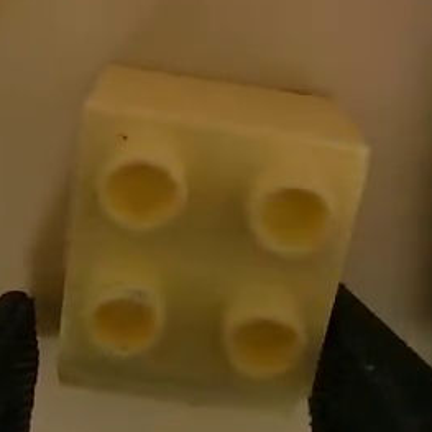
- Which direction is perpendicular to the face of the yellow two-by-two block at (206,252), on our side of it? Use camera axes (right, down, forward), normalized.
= (0.00, 0.39, -0.92)
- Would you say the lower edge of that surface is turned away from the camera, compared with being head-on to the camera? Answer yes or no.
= Yes.
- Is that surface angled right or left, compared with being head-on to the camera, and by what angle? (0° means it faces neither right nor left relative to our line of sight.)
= Left by 1 degree.
